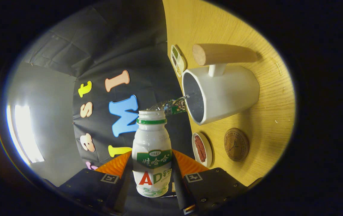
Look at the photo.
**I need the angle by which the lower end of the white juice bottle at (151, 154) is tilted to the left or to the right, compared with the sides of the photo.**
Left by 1 deg

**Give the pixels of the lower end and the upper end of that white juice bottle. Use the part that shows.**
(151, 197) and (153, 110)

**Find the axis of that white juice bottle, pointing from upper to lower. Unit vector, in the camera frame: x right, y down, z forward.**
(0.00, 0.98, -0.17)

